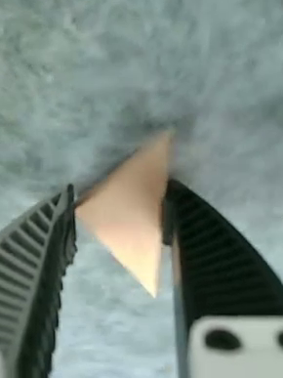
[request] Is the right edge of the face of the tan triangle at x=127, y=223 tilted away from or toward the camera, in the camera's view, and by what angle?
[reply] Away from the camera by 4°.
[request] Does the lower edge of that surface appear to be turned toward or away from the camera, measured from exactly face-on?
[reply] Away from the camera.
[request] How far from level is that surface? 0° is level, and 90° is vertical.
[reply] 3°.
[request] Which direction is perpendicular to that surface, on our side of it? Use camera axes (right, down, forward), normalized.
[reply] x=0.09, y=0.52, z=-0.85
